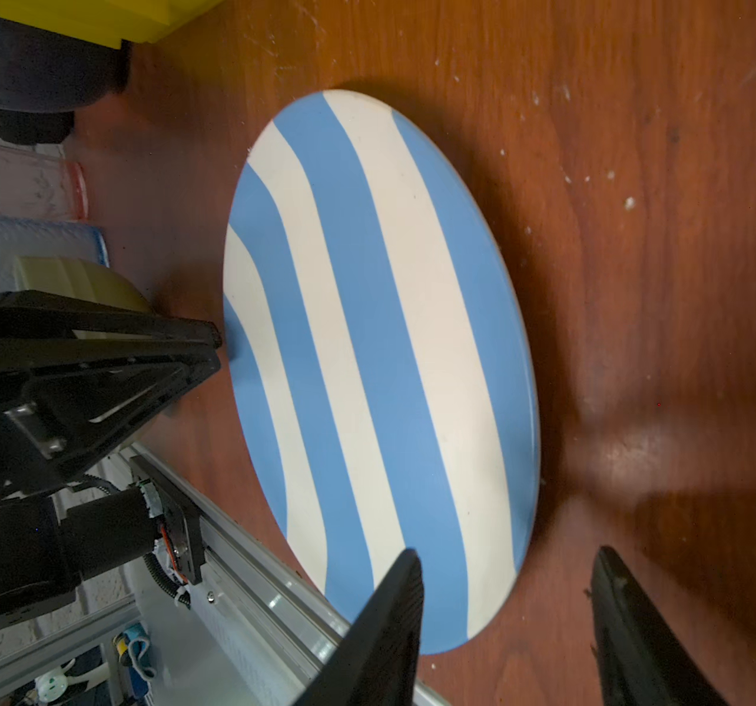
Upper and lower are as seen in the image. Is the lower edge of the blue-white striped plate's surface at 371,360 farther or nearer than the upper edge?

farther

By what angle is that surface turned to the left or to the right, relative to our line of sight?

to the left by 56 deg

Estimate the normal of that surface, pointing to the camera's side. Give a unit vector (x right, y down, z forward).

[-0.81, 0.18, -0.56]

